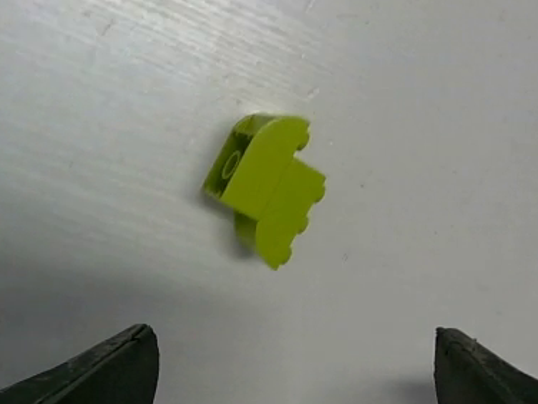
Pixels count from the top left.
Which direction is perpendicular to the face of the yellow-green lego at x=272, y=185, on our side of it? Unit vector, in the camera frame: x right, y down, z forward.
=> [0.36, 0.19, -0.91]
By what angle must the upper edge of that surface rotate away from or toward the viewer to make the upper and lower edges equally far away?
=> Turn it 10 degrees away from the viewer
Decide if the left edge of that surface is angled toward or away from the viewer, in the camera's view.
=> Toward
